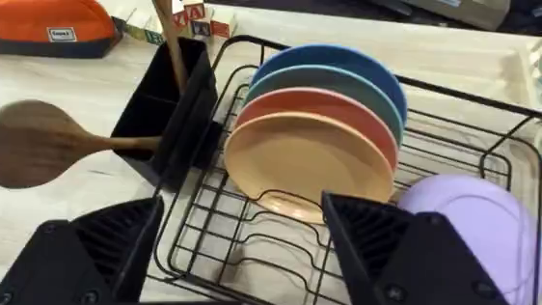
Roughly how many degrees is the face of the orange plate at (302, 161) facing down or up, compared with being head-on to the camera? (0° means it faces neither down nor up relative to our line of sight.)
down by 45 deg
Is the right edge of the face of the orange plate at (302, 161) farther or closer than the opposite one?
closer
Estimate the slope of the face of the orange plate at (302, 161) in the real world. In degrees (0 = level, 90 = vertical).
71 deg
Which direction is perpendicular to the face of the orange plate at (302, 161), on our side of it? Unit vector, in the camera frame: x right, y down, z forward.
(-0.25, 0.68, -0.69)
